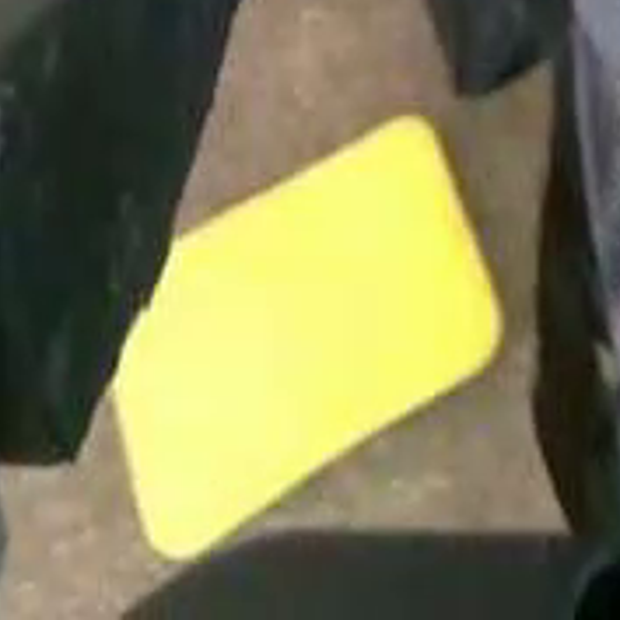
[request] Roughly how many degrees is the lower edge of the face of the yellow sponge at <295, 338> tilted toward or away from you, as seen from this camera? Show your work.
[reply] Normal (right, down, forward): [-0.11, -0.19, -0.98]
Result: toward by 10°
